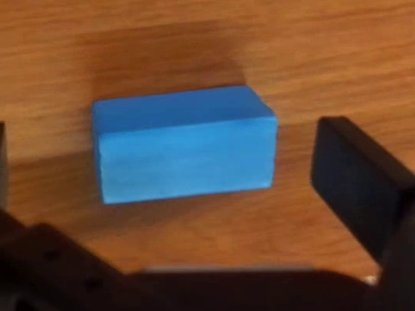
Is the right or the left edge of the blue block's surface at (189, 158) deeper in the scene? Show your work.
Normal (right, down, forward): x=0.21, y=0.48, z=-0.85
Result: Right.
